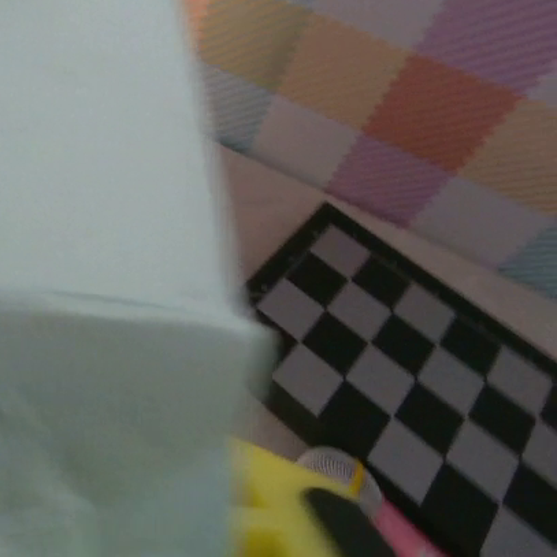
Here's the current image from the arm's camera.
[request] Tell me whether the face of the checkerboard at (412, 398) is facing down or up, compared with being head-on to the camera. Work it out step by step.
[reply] Normal (right, down, forward): x=0.34, y=-0.52, z=-0.79
Result: up
